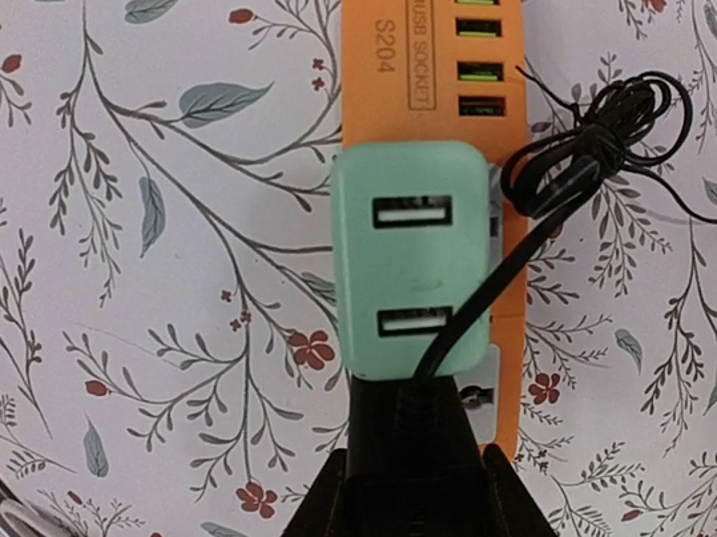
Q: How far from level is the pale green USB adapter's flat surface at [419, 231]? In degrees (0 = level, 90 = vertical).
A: 2 deg
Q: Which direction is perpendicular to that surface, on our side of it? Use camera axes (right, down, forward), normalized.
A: [0.03, 0.17, -0.98]
